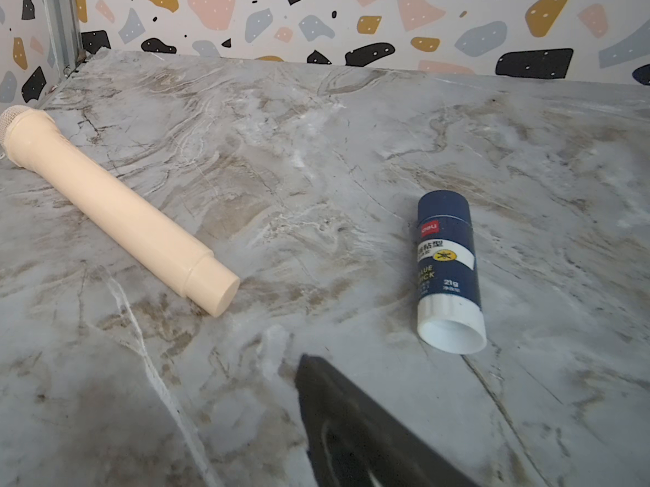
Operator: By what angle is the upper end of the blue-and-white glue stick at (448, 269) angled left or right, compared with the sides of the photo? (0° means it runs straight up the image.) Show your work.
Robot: Ends: upper (441, 190); lower (456, 354)
Result: Left by 5°
